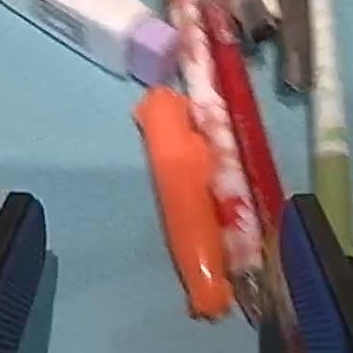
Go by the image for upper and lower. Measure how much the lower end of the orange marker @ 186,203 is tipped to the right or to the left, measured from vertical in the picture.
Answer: 14° to the right
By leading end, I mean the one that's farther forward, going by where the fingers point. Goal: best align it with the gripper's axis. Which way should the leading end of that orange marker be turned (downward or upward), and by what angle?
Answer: turn it 37° downward
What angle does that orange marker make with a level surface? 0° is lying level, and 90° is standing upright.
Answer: 2°
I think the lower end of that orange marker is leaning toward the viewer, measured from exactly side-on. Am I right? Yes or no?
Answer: yes
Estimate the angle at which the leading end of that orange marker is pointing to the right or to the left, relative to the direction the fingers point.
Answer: 15° to the left
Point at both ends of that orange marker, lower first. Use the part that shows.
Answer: 216,319 and 157,86
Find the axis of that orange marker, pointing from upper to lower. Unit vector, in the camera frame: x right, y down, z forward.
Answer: (0.22, 0.88, -0.42)
